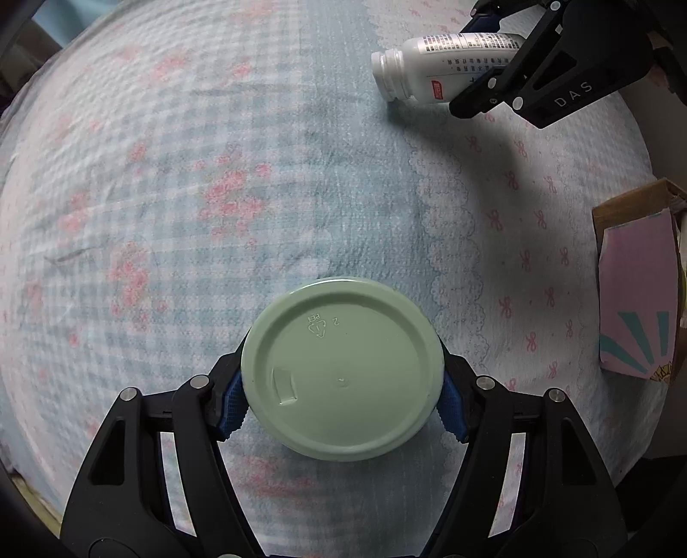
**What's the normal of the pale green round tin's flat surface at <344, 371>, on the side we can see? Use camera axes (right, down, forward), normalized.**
(0.03, -0.05, -1.00)

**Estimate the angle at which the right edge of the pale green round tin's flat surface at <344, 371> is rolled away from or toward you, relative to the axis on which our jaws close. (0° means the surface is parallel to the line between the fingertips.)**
Away from me by 1°.

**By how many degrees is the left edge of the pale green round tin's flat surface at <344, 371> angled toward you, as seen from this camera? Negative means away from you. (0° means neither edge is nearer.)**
2

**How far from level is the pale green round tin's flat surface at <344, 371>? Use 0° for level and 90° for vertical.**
4°.

